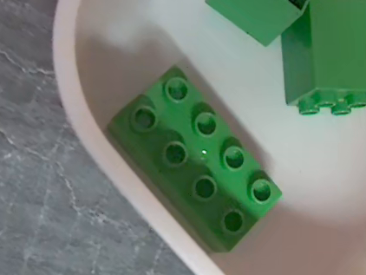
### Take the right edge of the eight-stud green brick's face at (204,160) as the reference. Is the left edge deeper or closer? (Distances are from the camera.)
closer

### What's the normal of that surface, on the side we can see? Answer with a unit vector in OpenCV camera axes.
[0.26, -0.21, -0.94]

